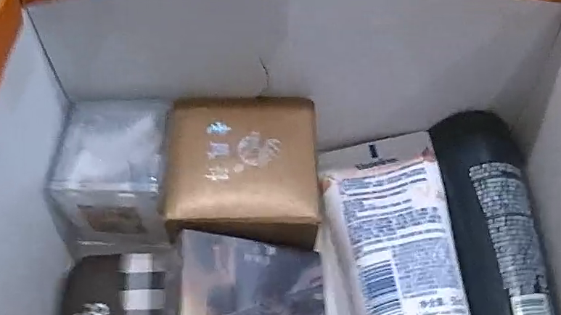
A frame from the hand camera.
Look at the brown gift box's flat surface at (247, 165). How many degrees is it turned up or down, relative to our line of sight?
up by 31°
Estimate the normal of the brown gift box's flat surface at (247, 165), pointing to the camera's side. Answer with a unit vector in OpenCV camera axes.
x=0.06, y=-0.52, z=-0.85
